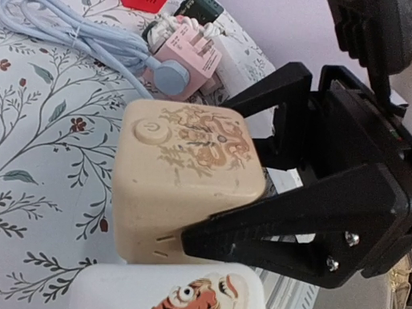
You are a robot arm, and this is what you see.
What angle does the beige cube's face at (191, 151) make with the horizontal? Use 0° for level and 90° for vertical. 28°
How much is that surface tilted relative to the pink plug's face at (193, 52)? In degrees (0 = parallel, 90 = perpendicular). 32°
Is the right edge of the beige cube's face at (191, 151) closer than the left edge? No
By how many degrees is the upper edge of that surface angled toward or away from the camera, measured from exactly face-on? 48° away from the camera
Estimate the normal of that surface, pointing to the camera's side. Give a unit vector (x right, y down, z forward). [0.24, -0.72, -0.65]
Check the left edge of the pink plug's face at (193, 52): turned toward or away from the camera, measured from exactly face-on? Toward the camera
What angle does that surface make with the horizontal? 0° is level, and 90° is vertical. 8°
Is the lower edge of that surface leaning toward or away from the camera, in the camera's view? Toward the camera
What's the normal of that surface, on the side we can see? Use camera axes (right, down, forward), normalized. [0.61, -0.33, -0.72]
